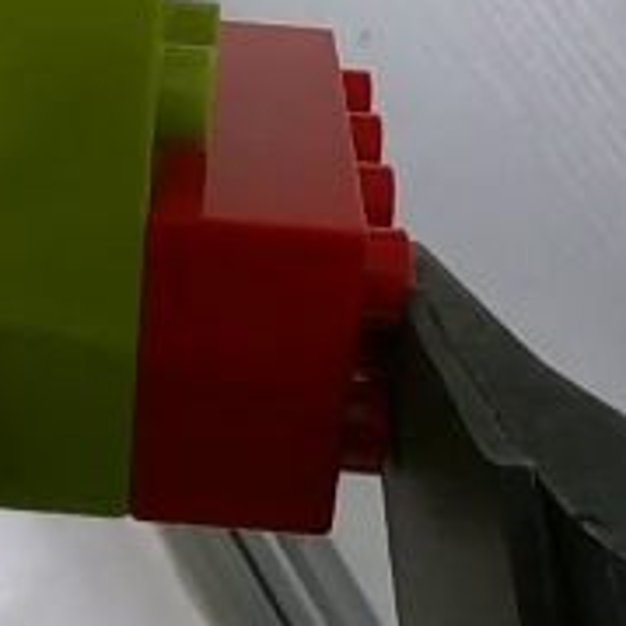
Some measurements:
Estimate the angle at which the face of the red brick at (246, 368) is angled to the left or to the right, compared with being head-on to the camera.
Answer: 1° to the right.
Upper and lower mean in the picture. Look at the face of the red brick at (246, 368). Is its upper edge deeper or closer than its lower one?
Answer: Closer.
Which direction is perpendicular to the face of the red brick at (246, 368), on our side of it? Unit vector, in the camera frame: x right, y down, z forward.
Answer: x=0.05, y=0.44, z=-0.90
